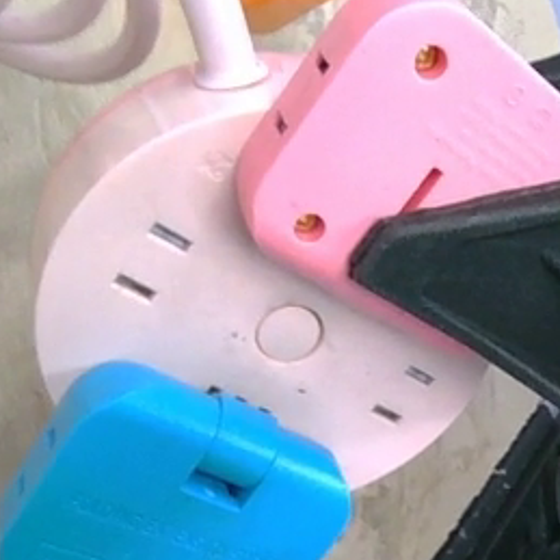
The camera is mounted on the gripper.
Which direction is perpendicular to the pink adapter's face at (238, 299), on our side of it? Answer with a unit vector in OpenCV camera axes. x=0.19, y=0.47, z=-0.86
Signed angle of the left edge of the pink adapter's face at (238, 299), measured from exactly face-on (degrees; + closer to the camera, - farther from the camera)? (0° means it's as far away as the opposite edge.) 10
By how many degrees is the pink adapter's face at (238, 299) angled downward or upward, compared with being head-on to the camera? 29 degrees down.
